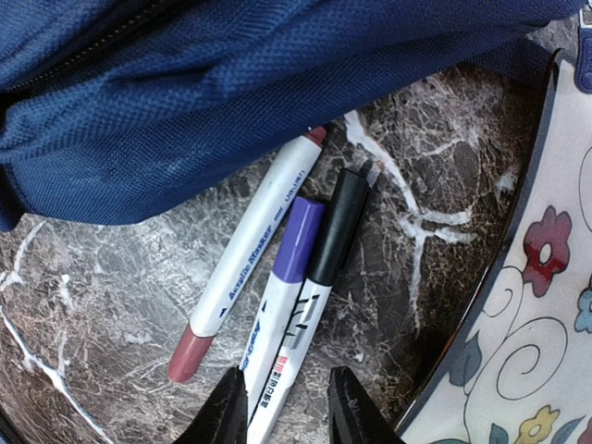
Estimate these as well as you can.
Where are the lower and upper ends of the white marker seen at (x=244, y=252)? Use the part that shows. (x=174, y=381) and (x=316, y=124)
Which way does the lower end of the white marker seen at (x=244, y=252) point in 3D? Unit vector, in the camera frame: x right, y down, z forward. x=-0.50, y=0.86, z=0.12
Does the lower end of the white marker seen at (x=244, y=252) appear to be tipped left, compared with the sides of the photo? Yes.
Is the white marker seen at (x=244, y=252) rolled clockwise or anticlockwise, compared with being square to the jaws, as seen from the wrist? Clockwise.
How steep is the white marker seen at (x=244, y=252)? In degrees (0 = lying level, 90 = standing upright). 1 deg.
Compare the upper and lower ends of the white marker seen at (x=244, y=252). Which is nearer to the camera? The upper end.
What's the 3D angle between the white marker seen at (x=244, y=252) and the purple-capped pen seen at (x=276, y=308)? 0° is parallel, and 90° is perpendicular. 13 deg.
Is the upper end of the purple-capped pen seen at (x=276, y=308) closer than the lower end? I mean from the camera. Yes.
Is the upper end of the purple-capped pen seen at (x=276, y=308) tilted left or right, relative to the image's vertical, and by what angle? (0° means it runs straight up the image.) 18 deg right.
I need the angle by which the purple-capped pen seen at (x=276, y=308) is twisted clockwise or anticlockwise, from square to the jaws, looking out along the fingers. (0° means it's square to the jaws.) 18 deg clockwise.
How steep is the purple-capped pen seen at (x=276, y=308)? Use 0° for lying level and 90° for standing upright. 0 deg.
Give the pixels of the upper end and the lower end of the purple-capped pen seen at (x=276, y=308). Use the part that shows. (x=311, y=200) and (x=239, y=416)
